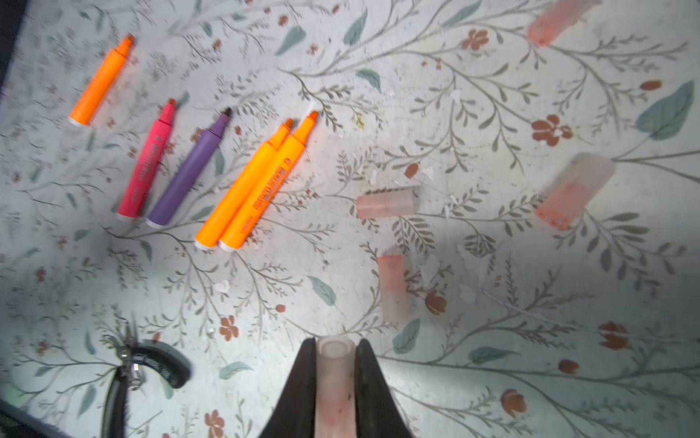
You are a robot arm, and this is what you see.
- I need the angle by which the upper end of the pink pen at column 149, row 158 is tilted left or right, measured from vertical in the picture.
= 22° right
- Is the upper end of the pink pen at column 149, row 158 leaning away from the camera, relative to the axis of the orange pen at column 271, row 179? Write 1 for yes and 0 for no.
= 1
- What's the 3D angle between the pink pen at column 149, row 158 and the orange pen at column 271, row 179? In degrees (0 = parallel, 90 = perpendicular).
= 17°
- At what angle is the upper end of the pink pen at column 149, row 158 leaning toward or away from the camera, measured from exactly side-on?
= 1° away
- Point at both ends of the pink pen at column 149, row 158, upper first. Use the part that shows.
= column 173, row 99 and column 124, row 220
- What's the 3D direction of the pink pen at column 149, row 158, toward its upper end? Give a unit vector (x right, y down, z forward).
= x=0.34, y=-0.94, z=0.08
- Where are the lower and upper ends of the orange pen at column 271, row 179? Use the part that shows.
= column 224, row 250 and column 316, row 112
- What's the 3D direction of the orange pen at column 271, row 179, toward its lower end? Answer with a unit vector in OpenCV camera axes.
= x=-0.59, y=0.81, z=0.01
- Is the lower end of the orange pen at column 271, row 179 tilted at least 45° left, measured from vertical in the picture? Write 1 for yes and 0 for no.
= 0
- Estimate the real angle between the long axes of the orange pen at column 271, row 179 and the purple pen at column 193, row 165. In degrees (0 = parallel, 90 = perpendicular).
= 1°
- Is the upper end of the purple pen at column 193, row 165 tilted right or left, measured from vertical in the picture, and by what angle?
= 33° right
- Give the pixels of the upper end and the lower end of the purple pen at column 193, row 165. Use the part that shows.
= column 230, row 108 and column 153, row 227
